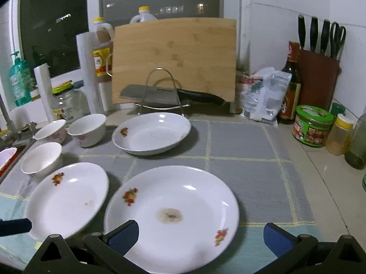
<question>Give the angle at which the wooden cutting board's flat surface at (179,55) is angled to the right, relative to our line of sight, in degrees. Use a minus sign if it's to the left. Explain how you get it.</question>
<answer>Normal (right, down, forward): [-0.12, 0.21, -0.97]
Result: -9</answer>
